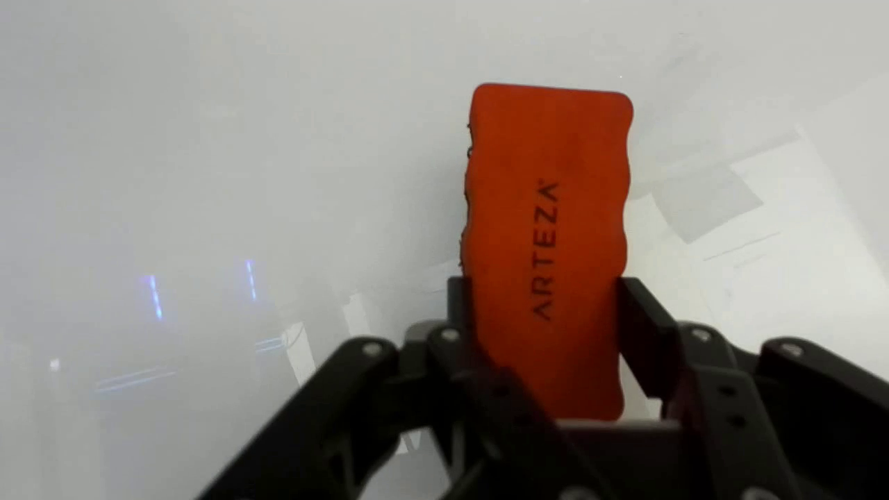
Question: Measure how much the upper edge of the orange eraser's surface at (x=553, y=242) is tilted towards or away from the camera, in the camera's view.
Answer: away by 8 degrees

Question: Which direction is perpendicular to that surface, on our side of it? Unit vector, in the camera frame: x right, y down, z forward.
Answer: x=0.04, y=-0.13, z=-0.99

